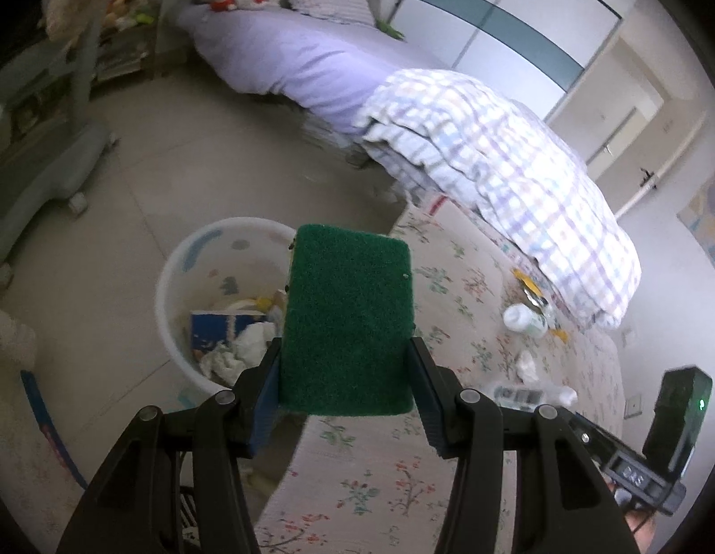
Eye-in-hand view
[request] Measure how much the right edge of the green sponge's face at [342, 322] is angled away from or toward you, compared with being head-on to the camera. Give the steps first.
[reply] Normal (right, down, forward): [0.20, -0.31, -0.93]
Result: 9 degrees away
